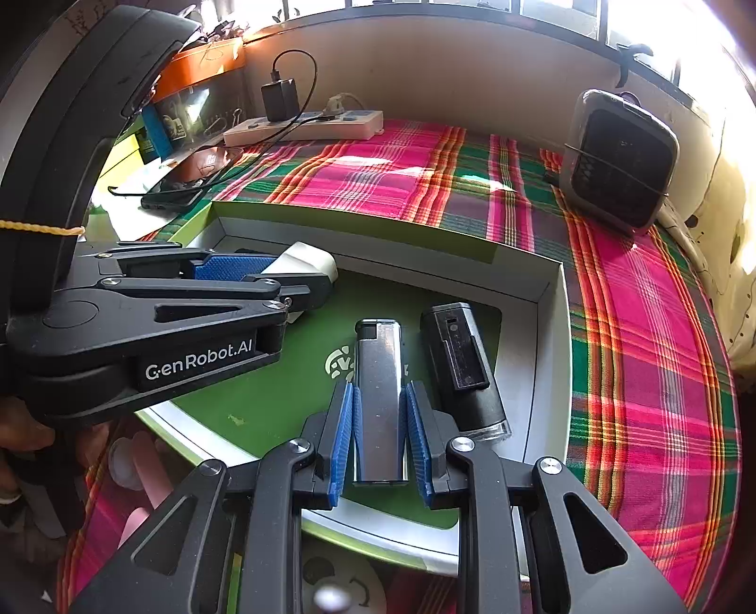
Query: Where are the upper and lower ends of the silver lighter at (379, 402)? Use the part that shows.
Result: (380, 319) and (378, 484)
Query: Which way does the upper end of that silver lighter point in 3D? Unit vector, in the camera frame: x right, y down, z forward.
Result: x=0.01, y=-0.78, z=0.62
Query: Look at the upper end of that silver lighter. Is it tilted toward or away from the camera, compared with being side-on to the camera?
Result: Away
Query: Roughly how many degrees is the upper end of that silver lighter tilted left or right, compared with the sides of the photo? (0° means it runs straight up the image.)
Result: Right by 1°
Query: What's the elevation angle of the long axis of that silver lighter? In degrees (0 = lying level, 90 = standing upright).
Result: 0°
